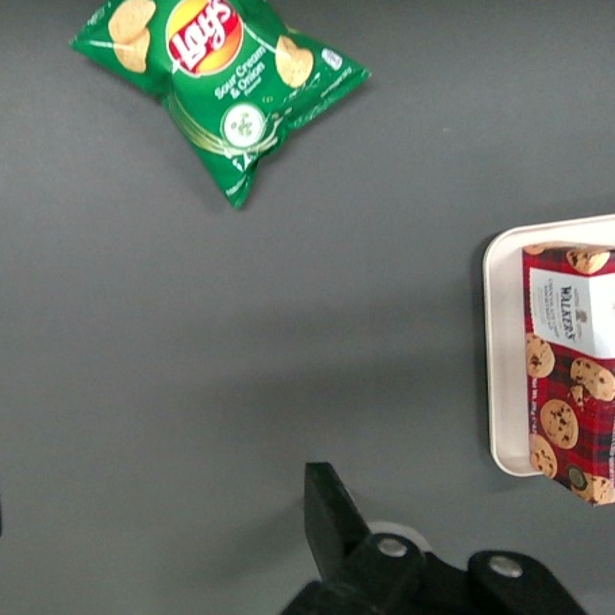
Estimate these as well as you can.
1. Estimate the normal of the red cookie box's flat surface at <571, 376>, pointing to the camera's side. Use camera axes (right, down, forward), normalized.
(-0.97, 0.12, -0.23)
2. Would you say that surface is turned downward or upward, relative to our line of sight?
Down
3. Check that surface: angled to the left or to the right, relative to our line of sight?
Left
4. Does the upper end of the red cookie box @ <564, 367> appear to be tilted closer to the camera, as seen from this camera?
Yes
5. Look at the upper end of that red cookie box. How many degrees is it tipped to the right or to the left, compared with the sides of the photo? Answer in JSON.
{"direction": "left", "degrees": 2}
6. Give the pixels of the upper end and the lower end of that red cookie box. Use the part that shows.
<559, 242> and <570, 500>
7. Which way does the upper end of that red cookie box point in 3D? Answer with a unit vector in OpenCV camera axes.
(-0.09, -0.98, -0.16)
